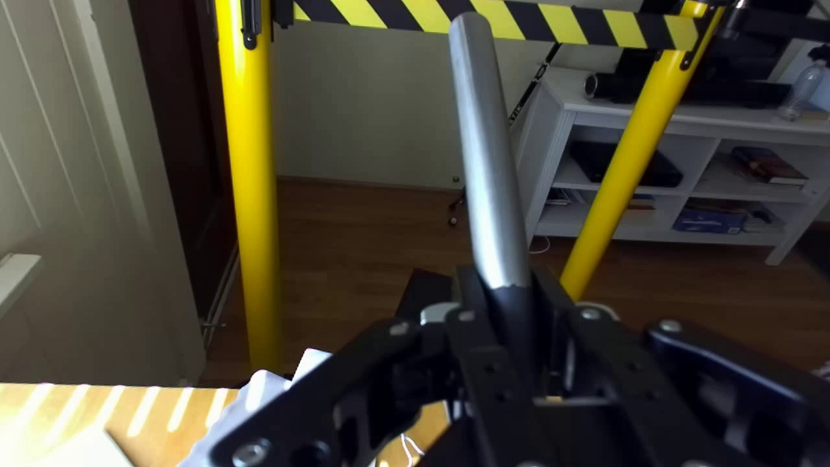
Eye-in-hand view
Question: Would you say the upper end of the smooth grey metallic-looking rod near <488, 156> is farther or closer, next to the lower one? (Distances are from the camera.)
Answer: Farther

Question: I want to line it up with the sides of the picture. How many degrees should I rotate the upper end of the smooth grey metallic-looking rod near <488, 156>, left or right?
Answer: Turn it 8° right

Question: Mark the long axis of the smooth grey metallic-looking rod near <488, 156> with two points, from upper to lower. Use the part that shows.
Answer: <468, 12> and <506, 289>

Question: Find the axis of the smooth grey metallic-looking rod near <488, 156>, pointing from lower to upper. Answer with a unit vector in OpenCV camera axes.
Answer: (-0.08, -0.95, 0.30)

